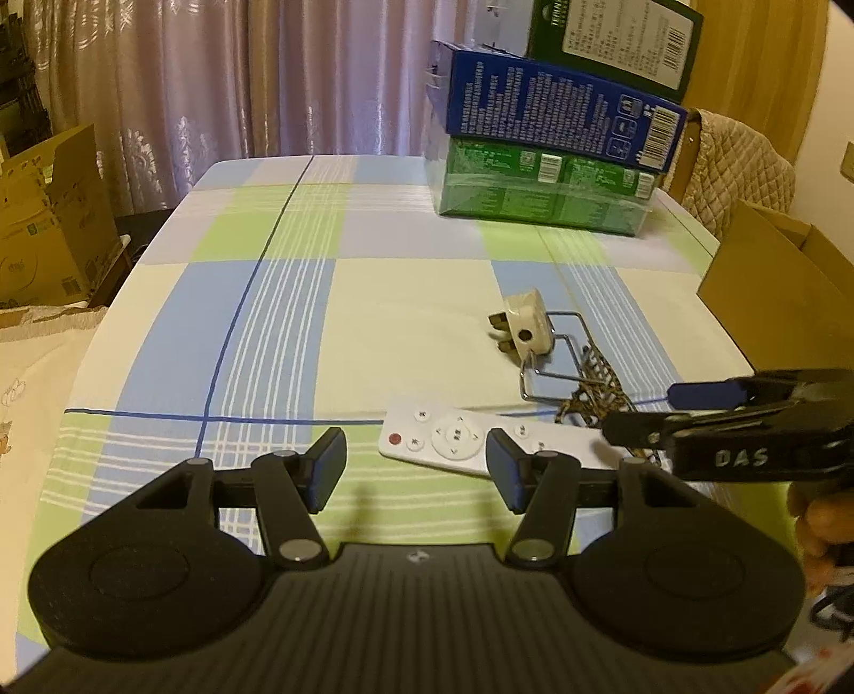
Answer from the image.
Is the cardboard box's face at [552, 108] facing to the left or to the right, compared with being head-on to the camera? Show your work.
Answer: Normal (right, down, forward): [0.09, 0.73, -0.68]
Result: Right
